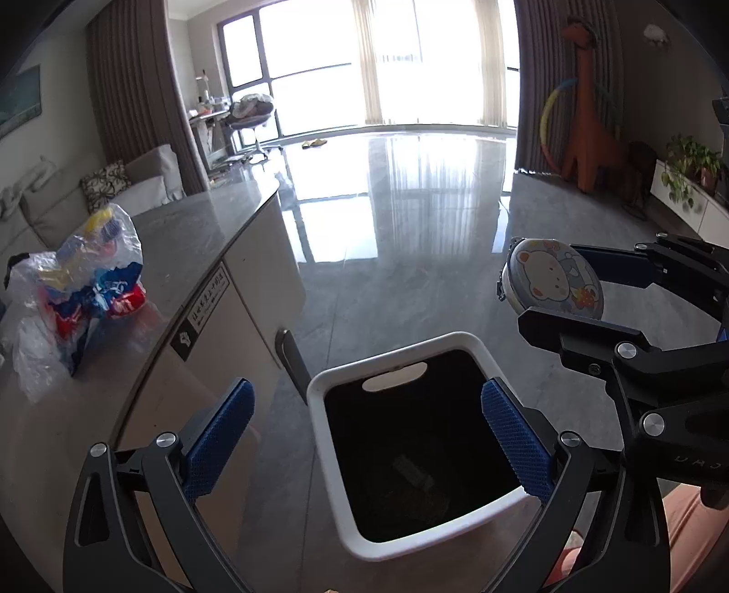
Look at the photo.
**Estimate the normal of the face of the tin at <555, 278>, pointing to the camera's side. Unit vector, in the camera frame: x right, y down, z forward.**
(-0.10, -0.52, -0.85)

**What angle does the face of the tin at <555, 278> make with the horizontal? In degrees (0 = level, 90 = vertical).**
17 degrees.

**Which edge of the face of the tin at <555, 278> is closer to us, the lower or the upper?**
The lower edge.

